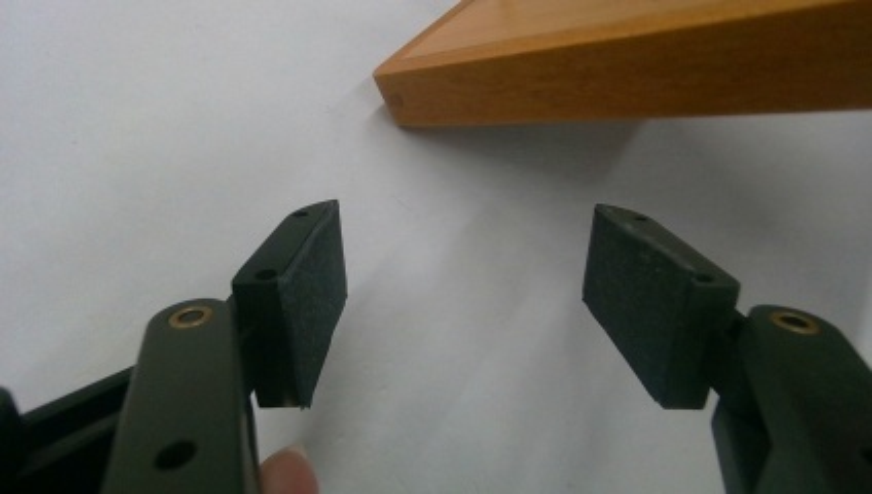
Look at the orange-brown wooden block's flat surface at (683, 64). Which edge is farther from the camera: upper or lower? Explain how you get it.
Normal (right, down, forward): [-0.62, 0.65, -0.45]
Result: lower
